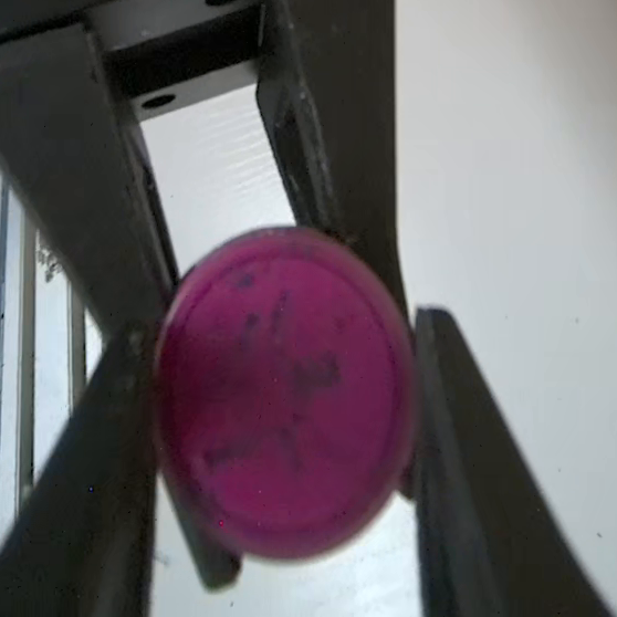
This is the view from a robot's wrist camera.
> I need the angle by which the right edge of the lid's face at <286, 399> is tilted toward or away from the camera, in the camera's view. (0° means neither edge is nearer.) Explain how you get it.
Normal (right, down, forward): (0.06, 0.19, -0.98)
Result: 2° away.
